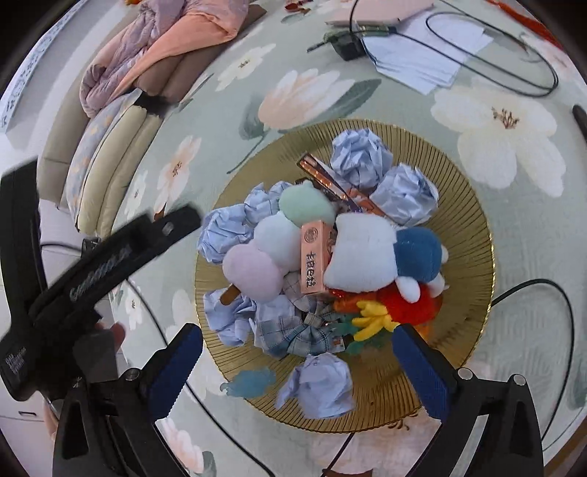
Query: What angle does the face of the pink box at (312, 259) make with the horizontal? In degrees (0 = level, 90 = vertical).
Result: 8°
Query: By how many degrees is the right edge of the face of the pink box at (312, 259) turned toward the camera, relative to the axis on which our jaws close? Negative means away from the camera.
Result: 34
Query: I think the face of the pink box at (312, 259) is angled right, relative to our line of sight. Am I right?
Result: No
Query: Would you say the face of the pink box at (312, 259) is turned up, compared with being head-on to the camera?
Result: Yes
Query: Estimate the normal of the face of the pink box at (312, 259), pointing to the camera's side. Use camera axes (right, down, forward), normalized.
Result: (-0.56, -0.33, -0.76)
